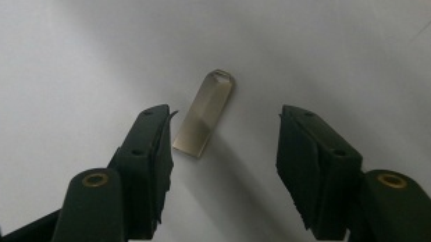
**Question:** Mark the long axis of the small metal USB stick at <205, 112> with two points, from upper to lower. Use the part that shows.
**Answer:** <226, 71> and <184, 153>

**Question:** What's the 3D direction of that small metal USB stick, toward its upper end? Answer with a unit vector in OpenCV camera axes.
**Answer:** [0.43, -0.87, 0.23]

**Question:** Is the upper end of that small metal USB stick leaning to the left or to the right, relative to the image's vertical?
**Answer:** to the right

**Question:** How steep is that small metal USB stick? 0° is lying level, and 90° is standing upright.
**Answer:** 0 deg

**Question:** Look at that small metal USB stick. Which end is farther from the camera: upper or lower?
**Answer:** the upper end

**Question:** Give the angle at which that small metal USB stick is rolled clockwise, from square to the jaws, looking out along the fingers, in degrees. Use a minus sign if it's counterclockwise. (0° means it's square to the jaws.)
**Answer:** 30

